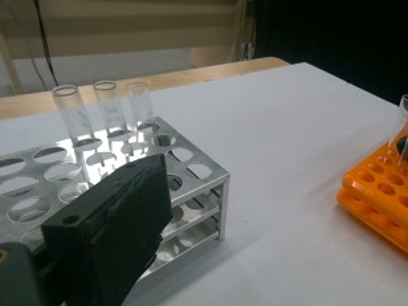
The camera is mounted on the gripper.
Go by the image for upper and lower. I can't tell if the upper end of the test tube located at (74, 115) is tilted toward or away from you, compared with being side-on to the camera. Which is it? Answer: toward
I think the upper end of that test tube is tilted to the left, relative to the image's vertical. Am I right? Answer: yes
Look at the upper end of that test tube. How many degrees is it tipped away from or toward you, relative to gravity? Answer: 2° away
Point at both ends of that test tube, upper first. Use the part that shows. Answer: (62, 85) and (85, 144)
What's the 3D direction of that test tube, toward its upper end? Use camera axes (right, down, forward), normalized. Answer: (-0.06, -0.80, -0.59)
